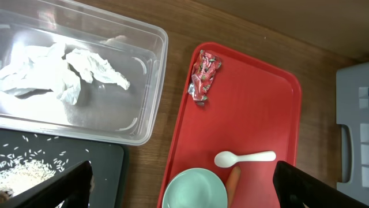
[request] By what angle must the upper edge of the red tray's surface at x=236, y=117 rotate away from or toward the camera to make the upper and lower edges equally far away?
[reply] turn it toward the camera by 6°
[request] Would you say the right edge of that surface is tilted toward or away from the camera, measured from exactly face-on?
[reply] away from the camera
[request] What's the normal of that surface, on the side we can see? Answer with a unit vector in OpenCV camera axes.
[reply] (0.29, -0.16, -0.95)
